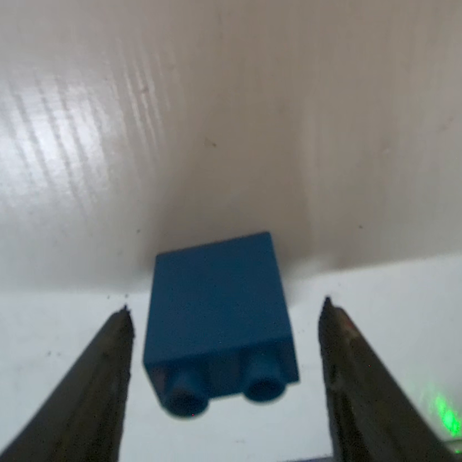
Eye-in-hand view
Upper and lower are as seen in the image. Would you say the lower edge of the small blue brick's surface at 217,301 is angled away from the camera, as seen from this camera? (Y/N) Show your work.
Normal (right, down, forward): [-0.11, -0.75, -0.65]
Result: N

